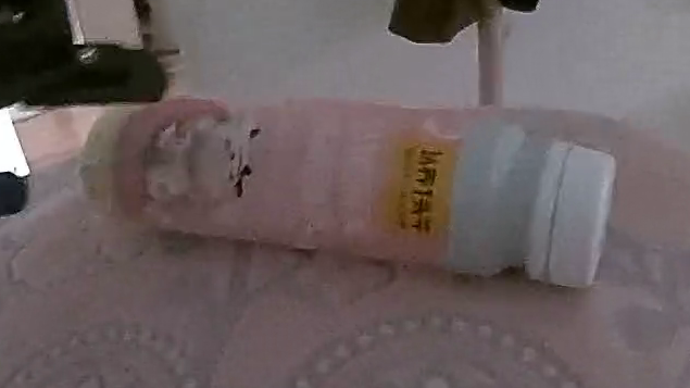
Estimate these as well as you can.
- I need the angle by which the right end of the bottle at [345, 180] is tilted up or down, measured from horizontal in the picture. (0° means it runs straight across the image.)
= Down by 6 degrees
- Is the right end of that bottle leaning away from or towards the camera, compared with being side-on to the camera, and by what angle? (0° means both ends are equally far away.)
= Towards by 23 degrees
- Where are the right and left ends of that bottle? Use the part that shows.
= [607, 224] and [81, 167]
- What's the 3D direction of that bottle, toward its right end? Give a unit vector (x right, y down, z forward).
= x=0.93, y=0.12, z=-0.34
